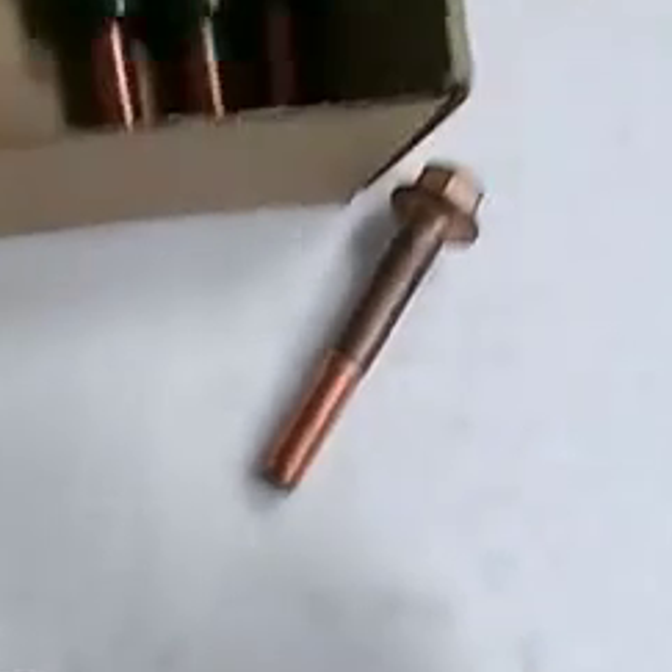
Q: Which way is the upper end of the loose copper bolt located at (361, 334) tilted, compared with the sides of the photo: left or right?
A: right
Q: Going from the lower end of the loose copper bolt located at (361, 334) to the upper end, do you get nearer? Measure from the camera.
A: nope
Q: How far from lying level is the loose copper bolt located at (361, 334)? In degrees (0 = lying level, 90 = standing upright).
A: 7 deg
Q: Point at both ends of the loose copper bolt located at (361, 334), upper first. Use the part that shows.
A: (462, 167) and (269, 485)
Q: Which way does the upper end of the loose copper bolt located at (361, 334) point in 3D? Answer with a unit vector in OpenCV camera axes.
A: (0.49, -0.83, 0.25)
